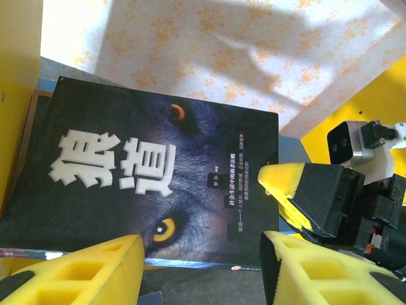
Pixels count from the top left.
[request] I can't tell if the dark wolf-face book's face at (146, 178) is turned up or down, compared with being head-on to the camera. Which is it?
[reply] Up.
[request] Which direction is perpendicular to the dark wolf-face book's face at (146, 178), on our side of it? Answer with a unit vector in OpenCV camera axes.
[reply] x=0.23, y=-0.37, z=-0.90
